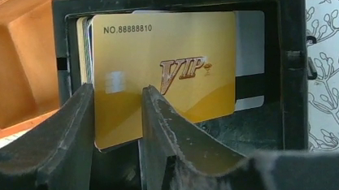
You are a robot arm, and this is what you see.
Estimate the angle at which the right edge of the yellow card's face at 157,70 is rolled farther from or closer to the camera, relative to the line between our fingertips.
29° farther from the camera
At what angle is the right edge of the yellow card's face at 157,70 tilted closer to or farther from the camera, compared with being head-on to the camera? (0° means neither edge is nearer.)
34° farther from the camera
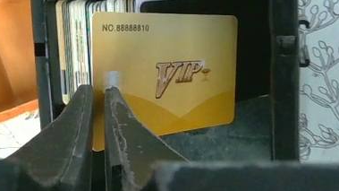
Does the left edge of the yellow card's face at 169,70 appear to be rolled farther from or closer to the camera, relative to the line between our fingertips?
closer to the camera
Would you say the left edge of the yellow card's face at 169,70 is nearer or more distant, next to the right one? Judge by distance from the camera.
nearer
